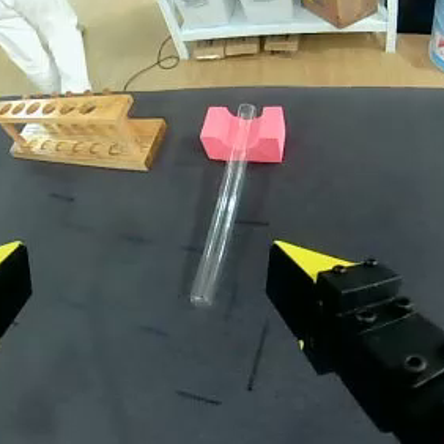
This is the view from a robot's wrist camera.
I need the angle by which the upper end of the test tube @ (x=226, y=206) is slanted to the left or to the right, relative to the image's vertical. right by 14 degrees
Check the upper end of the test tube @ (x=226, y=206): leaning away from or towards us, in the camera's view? away
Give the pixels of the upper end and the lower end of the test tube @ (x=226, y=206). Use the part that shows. (x=248, y=104) and (x=198, y=306)
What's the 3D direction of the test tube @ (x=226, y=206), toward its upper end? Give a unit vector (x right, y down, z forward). (0.23, -0.94, 0.26)
